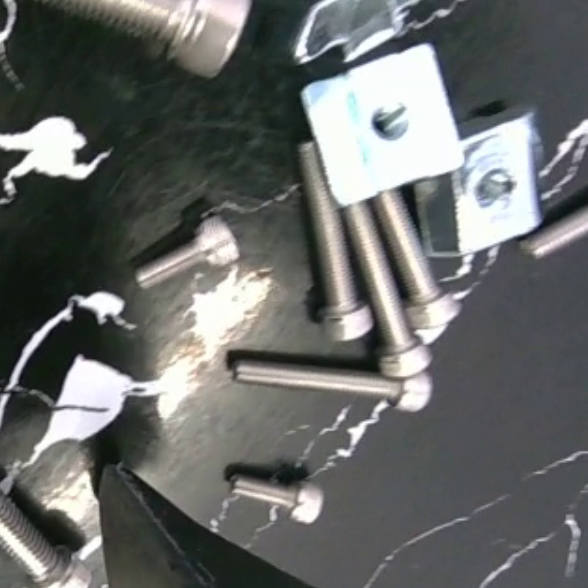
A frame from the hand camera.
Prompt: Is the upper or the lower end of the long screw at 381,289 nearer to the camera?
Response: the upper end

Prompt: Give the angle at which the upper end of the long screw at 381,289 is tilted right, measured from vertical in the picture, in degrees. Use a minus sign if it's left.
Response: -19

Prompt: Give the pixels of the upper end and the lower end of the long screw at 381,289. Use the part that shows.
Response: 352,204 and 410,376

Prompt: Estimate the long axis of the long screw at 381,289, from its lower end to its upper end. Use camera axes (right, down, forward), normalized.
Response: x=-0.33, y=-0.85, z=-0.42

